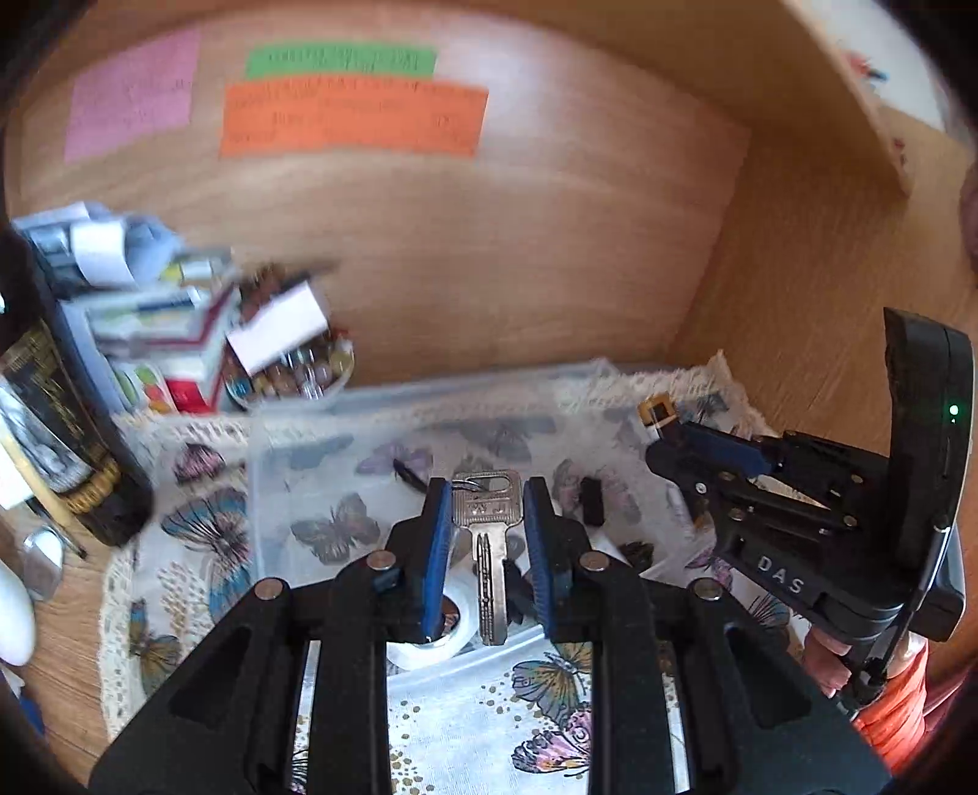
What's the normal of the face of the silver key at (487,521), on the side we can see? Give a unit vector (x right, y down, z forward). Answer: [0.03, -0.51, -0.86]
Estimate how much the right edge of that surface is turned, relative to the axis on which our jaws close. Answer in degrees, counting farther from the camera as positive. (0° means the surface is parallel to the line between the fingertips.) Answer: 1
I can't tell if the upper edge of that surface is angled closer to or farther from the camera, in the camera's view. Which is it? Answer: farther
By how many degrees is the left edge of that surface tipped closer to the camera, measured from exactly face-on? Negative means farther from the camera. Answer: 1
